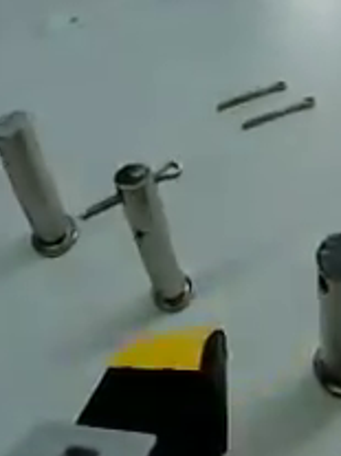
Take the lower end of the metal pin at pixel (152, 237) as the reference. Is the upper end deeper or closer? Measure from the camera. closer
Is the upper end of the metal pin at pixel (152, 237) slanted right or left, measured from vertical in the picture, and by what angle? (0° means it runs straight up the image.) left by 18°
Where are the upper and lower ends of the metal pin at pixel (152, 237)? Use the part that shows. (130, 164) and (179, 310)
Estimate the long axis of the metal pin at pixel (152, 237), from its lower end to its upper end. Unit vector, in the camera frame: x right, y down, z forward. [-0.19, -0.69, -0.70]
